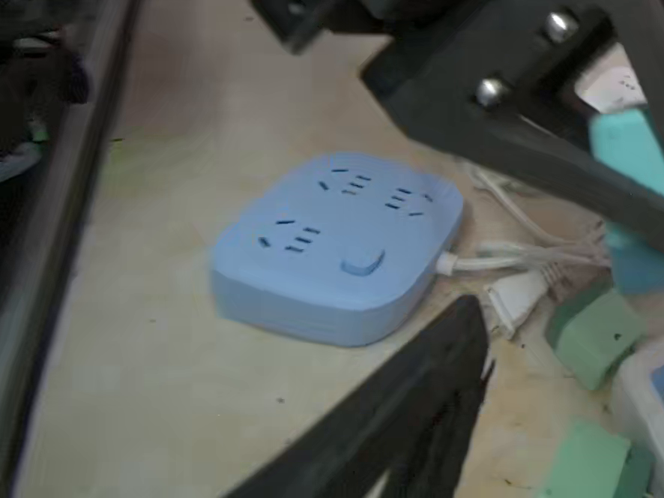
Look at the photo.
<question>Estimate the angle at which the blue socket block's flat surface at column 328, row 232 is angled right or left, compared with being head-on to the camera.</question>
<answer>0°</answer>
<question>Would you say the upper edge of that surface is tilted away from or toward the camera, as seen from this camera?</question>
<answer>away</answer>
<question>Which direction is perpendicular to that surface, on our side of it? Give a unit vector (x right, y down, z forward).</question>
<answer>x=0.00, y=-0.66, z=-0.75</answer>
